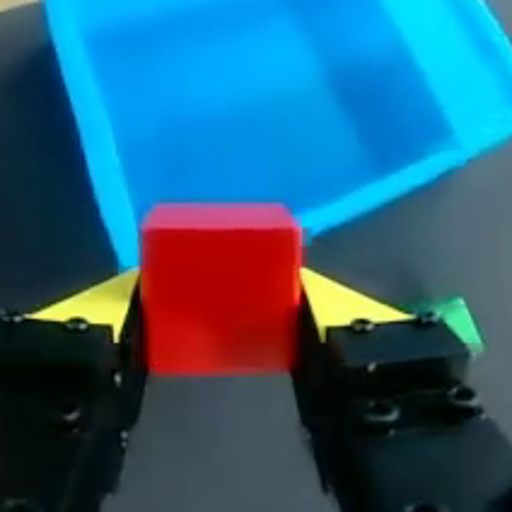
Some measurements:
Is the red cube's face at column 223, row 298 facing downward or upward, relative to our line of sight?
down
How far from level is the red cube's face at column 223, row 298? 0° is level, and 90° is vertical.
31°
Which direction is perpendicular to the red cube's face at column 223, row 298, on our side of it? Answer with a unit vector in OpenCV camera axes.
[0.13, 0.38, -0.92]
